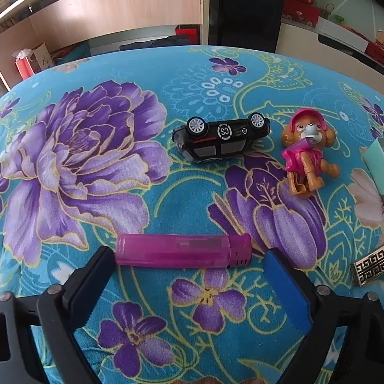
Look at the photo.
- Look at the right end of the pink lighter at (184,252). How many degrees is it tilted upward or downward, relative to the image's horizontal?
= 0 degrees
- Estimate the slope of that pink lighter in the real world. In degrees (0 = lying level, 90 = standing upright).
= 1 degree
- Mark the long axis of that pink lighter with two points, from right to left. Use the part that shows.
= (252,249) and (115,250)
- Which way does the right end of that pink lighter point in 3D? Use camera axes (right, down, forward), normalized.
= x=1.00, y=-0.01, z=0.03
